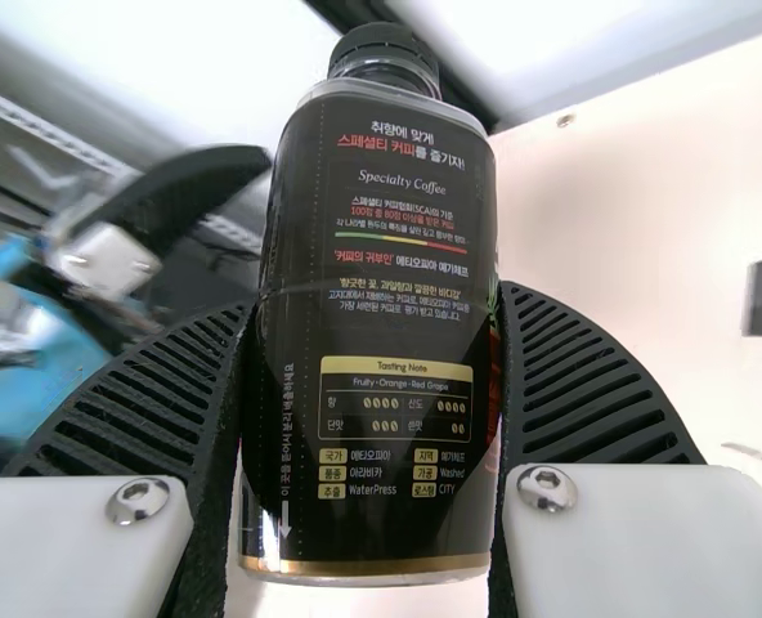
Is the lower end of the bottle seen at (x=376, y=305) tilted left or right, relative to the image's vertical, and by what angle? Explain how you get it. Ends: lower (x=366, y=585); upper (x=387, y=23)
Result: 2 degrees left
